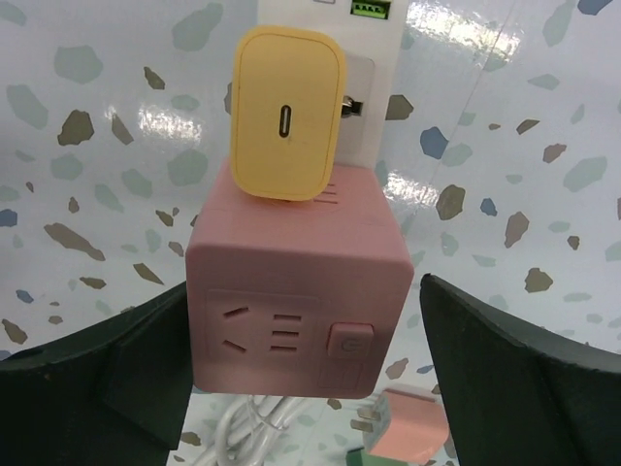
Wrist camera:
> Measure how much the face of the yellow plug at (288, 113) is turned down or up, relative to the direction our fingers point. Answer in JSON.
{"direction": "up", "degrees": 23}
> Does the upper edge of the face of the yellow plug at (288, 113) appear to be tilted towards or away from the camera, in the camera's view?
towards
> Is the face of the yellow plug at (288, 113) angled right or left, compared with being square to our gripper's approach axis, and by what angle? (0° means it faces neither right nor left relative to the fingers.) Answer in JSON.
{"direction": "right", "degrees": 1}
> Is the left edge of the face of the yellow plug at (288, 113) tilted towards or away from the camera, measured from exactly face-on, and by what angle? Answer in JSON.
{"direction": "away", "degrees": 4}
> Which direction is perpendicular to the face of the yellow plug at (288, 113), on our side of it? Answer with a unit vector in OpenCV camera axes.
(-0.01, 0.44, -0.90)
